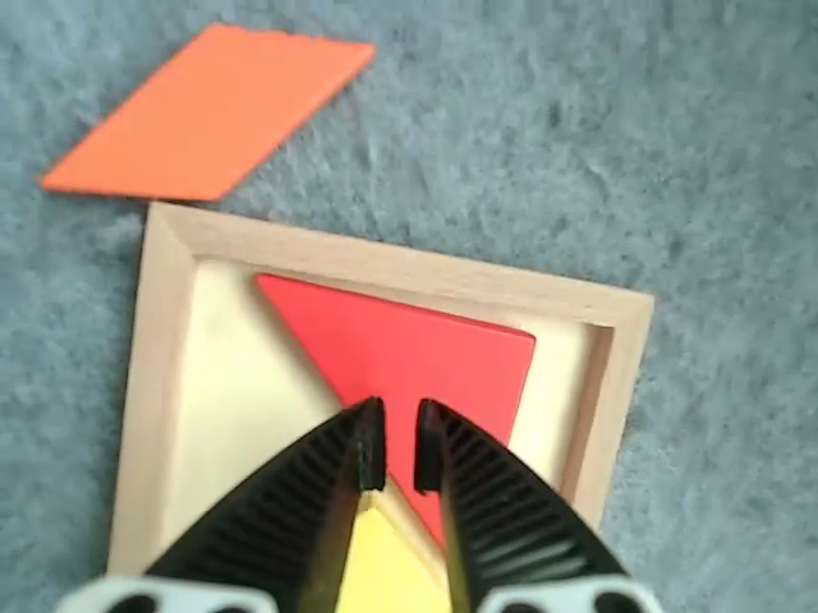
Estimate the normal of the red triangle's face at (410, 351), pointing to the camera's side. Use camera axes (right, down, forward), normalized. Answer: [0.12, 0.17, -0.98]
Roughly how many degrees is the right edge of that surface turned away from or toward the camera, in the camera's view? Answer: away from the camera by 7°
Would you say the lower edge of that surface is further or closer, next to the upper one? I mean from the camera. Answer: further
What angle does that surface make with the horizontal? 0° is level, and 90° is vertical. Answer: 2°
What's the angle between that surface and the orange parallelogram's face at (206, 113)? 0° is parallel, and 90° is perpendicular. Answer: 2°
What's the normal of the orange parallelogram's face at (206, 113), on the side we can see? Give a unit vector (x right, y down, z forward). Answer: [0.16, 0.18, -0.97]
